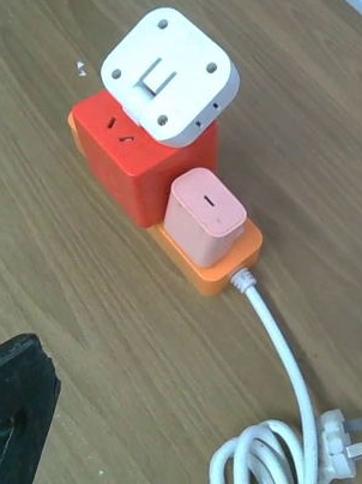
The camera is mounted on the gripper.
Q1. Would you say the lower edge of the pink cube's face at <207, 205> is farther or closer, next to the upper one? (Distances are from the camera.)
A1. Closer.

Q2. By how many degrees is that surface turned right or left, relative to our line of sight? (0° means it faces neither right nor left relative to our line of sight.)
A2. Right by 7 degrees.

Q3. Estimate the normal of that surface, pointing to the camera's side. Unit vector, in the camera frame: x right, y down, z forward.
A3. x=0.06, y=-0.36, z=-0.93

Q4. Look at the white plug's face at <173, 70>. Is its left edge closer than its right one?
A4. No.

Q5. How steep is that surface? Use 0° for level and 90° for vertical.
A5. 29 degrees.

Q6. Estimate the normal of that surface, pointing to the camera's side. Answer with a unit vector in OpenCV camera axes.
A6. x=-0.41, y=-0.10, z=-0.91

